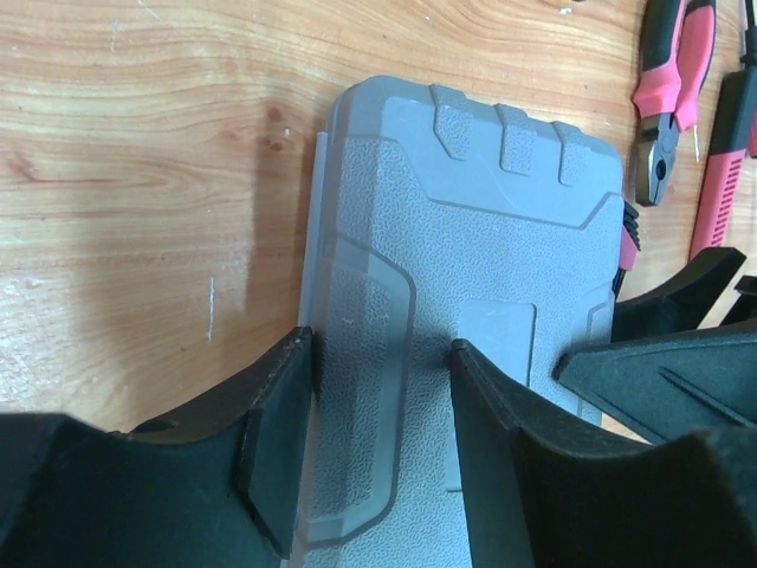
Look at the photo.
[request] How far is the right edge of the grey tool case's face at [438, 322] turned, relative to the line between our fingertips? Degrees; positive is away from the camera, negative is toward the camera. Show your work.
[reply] Normal (right, down, forward): [0.41, 0.02, -0.91]
Line between the fingertips: [1.00, 0.02, -0.02]
Result: 25
